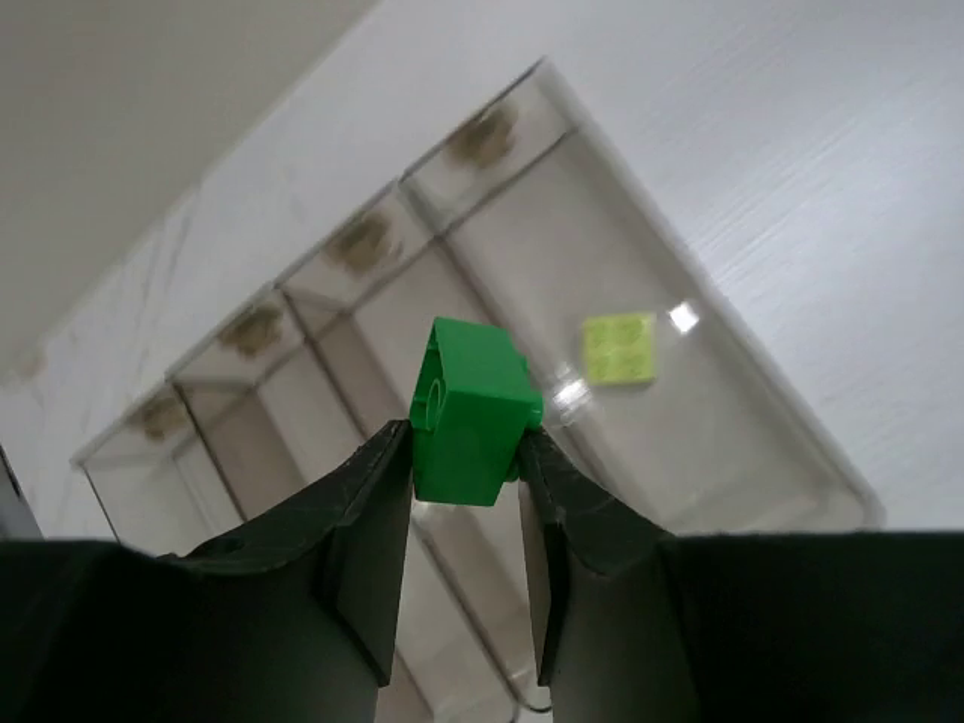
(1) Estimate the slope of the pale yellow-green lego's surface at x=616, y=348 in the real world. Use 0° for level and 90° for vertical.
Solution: 3 degrees
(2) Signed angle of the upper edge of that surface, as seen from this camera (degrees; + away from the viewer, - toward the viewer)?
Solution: 5
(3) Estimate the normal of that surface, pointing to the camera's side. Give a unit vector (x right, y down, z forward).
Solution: [-0.26, -0.07, -0.96]
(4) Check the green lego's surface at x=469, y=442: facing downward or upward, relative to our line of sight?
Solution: down
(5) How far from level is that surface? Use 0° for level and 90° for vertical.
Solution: 44 degrees
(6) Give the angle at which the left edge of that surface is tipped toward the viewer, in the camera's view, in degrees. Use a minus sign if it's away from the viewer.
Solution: 7
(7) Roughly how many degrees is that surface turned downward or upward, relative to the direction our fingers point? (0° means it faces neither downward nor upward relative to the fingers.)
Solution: 17 degrees up
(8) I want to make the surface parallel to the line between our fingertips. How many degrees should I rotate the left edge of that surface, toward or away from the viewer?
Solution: turn it 6 degrees away from the viewer
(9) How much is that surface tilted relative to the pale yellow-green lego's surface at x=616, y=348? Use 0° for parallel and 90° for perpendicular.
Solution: 42 degrees
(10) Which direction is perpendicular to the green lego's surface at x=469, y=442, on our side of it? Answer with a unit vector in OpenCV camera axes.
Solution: [0.10, 0.54, -0.83]
